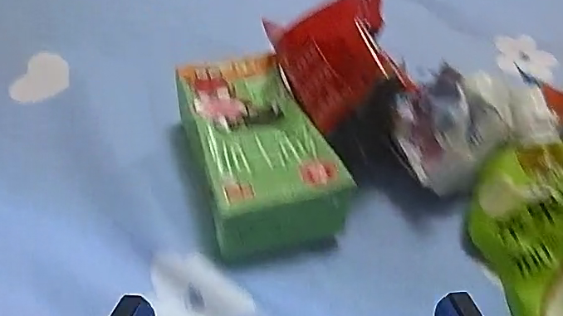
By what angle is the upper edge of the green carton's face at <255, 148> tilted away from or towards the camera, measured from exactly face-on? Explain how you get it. Normal (right, down, forward): x=0.00, y=-0.68, z=-0.73
Result: 44° away
